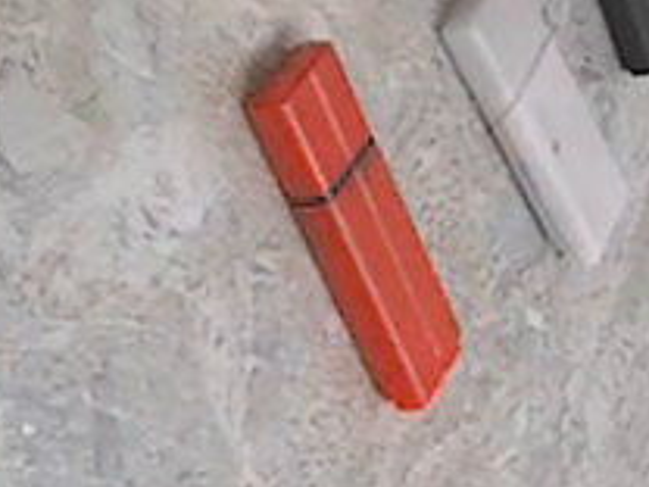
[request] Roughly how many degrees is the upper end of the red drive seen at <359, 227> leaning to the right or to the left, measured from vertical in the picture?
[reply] to the left by 25°
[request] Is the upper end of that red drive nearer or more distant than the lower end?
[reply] nearer
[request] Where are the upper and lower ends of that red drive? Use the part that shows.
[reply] <280, 57> and <438, 400>
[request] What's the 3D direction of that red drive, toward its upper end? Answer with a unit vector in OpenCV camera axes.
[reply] (-0.40, -0.80, -0.45)
